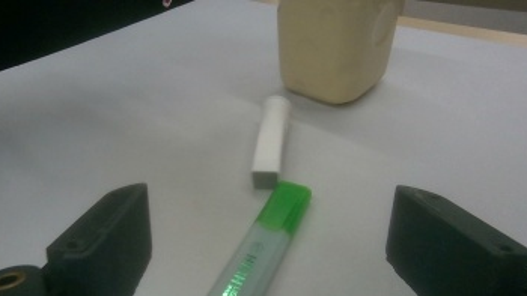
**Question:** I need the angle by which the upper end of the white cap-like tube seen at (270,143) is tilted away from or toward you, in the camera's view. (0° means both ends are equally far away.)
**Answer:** 50° away.

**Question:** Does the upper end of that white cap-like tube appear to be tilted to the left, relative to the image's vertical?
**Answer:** Nope.

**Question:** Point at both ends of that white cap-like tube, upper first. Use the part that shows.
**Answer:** (279,96) and (262,189)

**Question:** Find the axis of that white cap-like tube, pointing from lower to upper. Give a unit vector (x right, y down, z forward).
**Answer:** [0.14, -0.66, 0.74]

